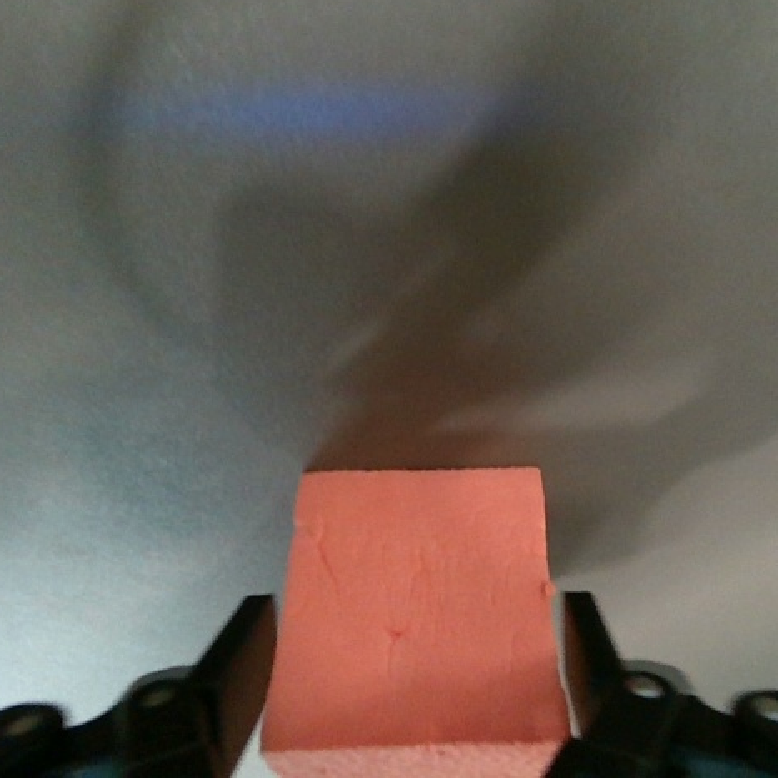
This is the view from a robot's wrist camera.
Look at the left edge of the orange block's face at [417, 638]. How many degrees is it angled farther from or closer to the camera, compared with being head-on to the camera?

3° farther from the camera

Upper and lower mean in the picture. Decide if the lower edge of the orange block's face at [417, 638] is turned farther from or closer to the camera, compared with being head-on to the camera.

closer to the camera

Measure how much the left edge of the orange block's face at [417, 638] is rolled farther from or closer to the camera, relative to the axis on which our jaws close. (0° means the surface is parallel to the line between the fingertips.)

0°

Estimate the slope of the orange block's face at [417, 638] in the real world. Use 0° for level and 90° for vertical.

82°

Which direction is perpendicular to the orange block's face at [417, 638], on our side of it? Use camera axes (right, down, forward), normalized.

[-0.08, -0.63, -0.77]

